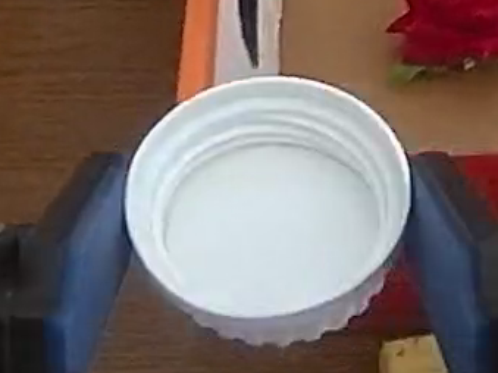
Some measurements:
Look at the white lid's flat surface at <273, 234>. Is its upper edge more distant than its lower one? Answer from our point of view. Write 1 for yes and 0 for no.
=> 1
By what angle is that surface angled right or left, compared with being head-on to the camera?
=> 3° left
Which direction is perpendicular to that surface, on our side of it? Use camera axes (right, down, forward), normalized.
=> (-0.06, -0.48, -0.87)
